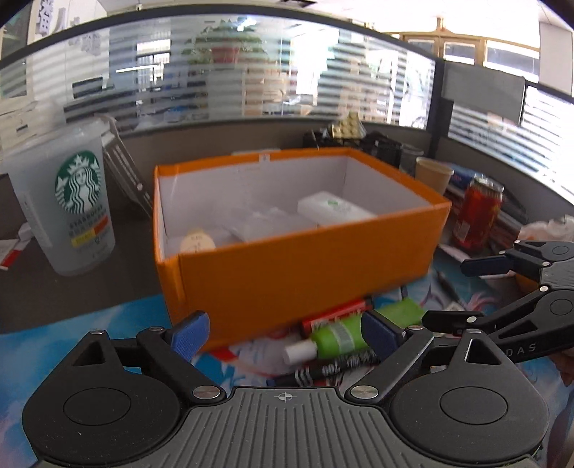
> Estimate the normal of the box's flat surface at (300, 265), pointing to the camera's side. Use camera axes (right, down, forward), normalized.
[0.40, 0.48, -0.78]
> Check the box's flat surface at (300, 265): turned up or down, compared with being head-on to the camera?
Down
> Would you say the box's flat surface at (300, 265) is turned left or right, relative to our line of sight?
Right
